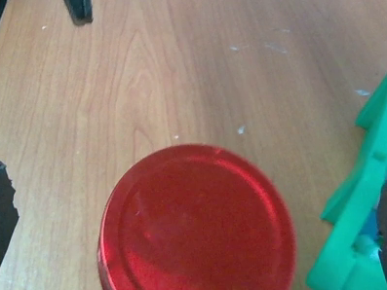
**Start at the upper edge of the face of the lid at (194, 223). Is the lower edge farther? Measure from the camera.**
No

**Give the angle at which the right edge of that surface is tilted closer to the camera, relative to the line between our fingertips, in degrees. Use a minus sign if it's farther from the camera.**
-7

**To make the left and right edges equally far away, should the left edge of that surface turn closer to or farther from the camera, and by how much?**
Turn it farther from the camera by 7°

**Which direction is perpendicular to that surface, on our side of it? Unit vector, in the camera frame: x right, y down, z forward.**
x=0.11, y=-0.50, z=-0.86

